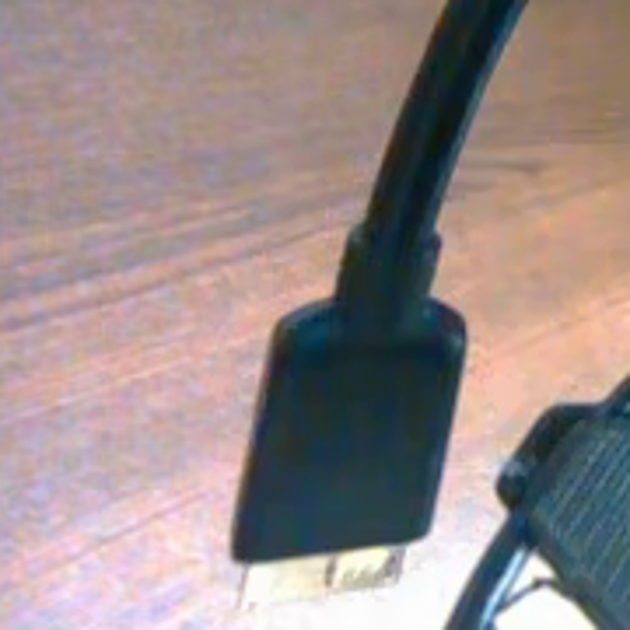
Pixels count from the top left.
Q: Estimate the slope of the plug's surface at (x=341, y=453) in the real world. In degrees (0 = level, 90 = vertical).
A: 52°.
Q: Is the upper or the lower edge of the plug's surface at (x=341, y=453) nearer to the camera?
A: Upper.
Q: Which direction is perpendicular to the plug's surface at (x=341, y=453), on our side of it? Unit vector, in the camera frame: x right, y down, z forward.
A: x=-0.09, y=0.34, z=-0.94
